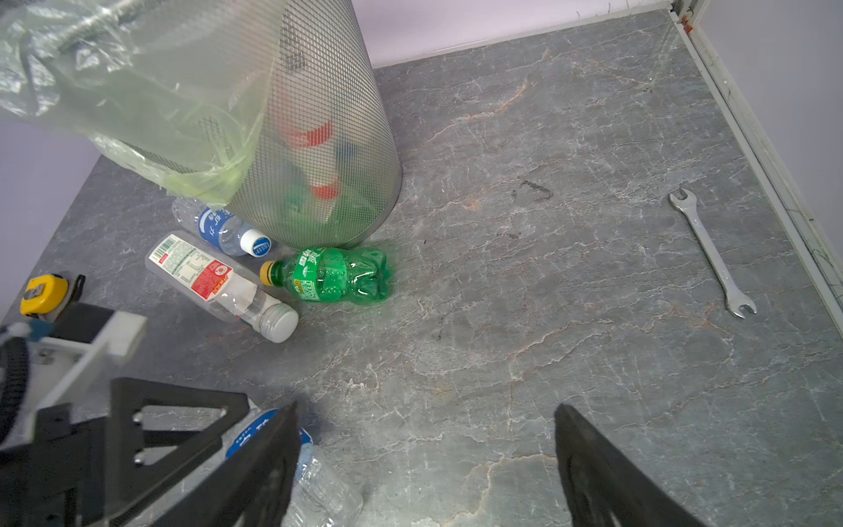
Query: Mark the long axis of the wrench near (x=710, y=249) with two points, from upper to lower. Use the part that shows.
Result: (x=678, y=189) and (x=746, y=317)
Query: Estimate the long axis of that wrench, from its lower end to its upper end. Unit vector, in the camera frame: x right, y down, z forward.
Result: (-0.08, -0.91, 0.42)
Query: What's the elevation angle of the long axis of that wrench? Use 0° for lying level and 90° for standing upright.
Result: 1°
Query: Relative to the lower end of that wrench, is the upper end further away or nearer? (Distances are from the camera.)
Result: further away
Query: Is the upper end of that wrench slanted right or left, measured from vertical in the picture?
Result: left
